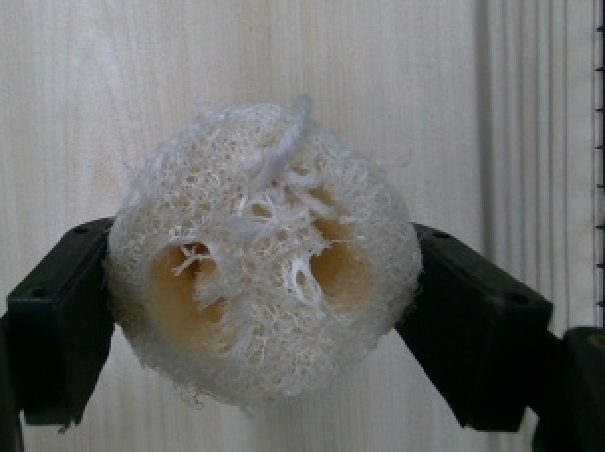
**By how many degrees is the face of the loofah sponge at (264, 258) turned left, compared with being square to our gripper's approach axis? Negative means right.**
3

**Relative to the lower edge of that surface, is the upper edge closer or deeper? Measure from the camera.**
closer

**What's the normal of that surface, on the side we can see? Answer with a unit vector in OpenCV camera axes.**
[0.15, 0.29, -0.95]

